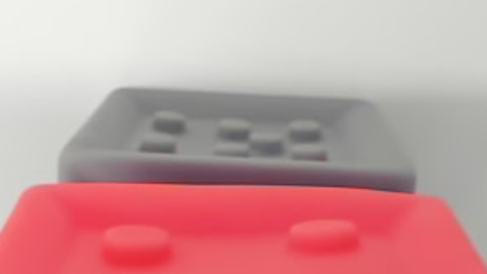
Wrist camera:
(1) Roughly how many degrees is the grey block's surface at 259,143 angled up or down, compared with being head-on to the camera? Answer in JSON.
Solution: {"direction": "up", "degrees": 78}
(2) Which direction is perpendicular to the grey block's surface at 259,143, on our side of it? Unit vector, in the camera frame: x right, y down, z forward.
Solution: x=0.05, y=-0.98, z=-0.21
